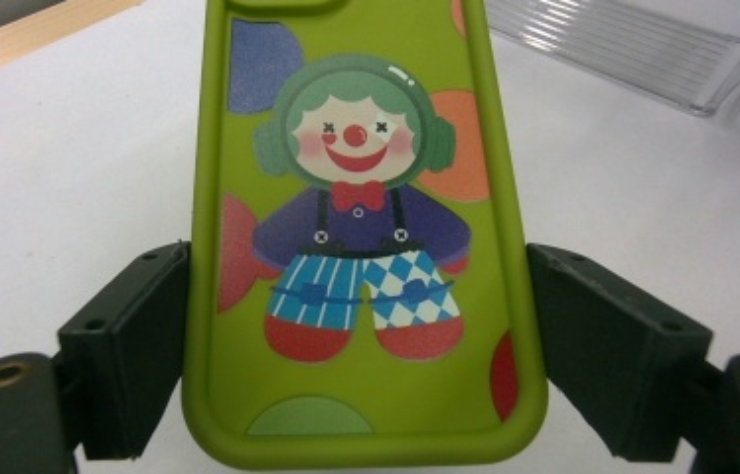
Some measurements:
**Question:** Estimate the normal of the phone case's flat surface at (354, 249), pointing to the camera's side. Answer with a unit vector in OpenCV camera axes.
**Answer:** [0.11, -0.29, -0.95]

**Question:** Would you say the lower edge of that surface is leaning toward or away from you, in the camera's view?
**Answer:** Toward me

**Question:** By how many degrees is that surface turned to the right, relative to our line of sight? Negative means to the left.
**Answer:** 5

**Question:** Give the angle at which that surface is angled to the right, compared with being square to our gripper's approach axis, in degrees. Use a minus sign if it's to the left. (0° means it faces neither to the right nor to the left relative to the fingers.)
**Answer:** 0

